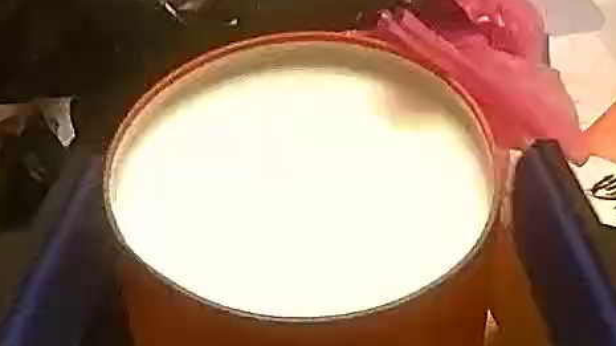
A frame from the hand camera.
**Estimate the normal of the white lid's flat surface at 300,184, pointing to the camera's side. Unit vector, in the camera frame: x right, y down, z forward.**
[-0.01, -0.63, -0.78]

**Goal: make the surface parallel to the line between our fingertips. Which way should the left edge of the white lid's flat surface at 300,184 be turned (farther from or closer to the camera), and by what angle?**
Turn it 1° closer to the camera.

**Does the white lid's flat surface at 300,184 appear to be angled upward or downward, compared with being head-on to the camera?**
Upward.

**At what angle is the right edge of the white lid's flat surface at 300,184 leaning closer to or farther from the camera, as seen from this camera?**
1° closer to the camera.

